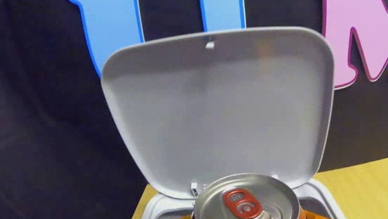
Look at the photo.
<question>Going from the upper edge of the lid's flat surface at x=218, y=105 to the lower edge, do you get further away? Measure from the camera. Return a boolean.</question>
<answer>true</answer>
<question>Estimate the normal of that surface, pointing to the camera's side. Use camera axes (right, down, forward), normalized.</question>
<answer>x=-0.08, y=0.50, z=-0.86</answer>
